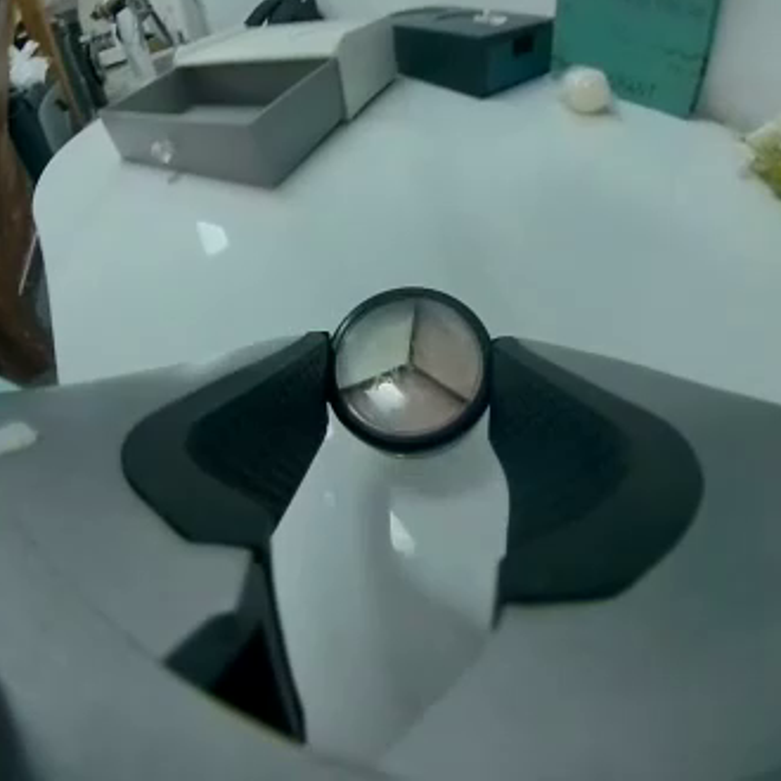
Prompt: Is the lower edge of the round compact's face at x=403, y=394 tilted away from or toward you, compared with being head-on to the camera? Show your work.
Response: Normal (right, down, forward): [-0.22, 0.14, -0.97]
Result: Away

